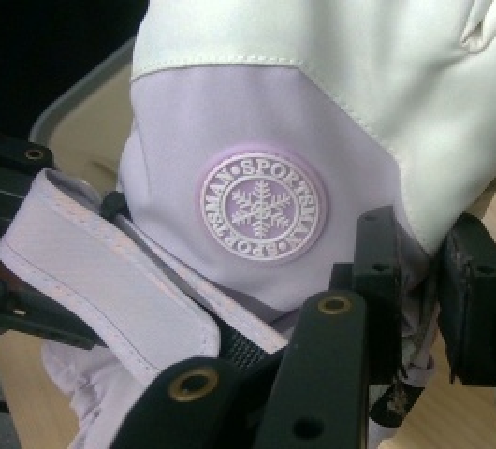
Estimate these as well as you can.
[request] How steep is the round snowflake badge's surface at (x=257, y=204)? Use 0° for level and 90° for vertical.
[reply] 54 deg.
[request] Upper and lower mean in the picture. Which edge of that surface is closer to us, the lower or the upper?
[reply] Upper.
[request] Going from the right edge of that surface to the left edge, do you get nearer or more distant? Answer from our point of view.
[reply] More distant.
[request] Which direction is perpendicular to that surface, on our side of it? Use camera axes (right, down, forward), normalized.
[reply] x=-0.22, y=0.36, z=-0.91
